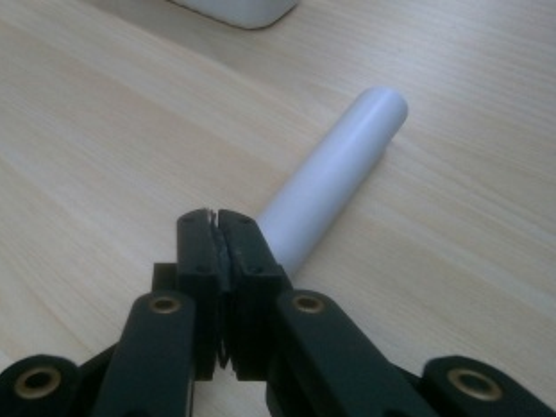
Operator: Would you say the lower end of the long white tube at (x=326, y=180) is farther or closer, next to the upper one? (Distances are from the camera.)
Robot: closer
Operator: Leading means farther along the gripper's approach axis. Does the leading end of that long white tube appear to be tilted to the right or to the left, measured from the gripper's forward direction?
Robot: right
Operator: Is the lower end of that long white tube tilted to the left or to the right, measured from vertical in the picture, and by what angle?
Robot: left by 38 deg
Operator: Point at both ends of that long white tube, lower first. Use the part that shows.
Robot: (x=266, y=258) and (x=395, y=91)
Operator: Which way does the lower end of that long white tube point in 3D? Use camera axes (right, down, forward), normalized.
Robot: (-0.53, 0.67, -0.53)
